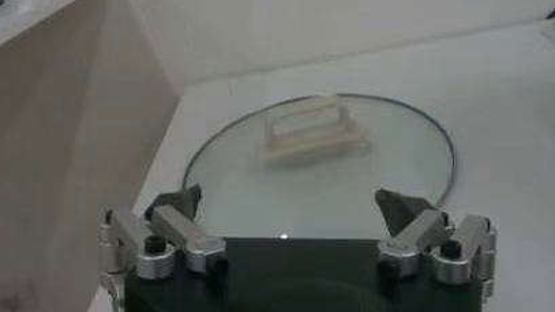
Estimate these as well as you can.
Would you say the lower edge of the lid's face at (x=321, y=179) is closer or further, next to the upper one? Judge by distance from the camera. Closer
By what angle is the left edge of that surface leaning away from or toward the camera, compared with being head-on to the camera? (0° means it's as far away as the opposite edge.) 11° away
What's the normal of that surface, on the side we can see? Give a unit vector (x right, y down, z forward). x=-0.17, y=-0.79, z=-0.59
